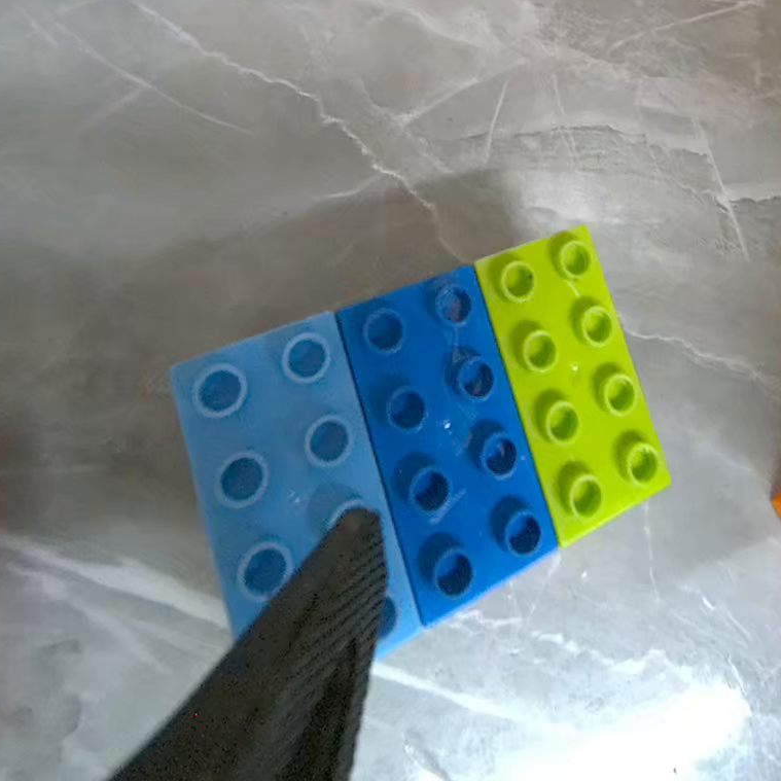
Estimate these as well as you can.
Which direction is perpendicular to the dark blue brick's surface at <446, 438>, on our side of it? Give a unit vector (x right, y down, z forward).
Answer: (0.13, -0.04, -0.99)
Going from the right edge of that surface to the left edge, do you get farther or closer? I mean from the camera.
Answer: closer
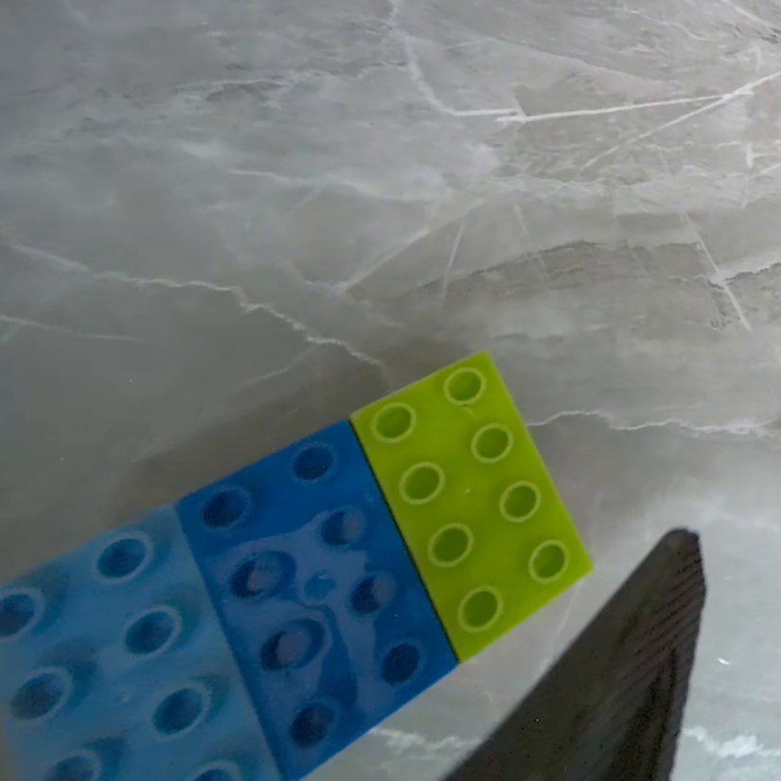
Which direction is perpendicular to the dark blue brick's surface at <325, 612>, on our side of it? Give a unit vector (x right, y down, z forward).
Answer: (-0.22, -0.23, -0.95)
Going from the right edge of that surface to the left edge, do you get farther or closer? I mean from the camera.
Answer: farther
